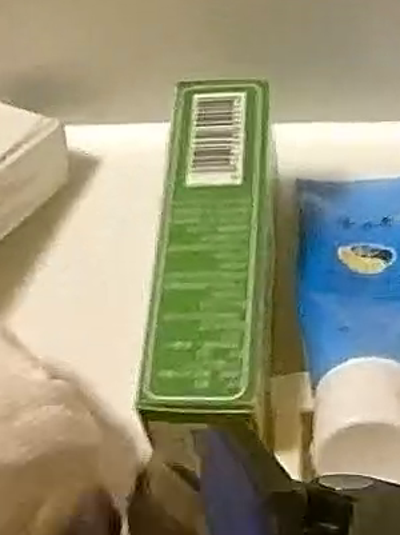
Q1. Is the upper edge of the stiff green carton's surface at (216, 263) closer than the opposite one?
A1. No

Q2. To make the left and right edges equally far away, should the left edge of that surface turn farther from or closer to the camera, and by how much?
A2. Turn it closer to the camera by 6°

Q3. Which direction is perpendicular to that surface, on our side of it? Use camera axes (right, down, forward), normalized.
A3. x=-0.11, y=-0.58, z=-0.81

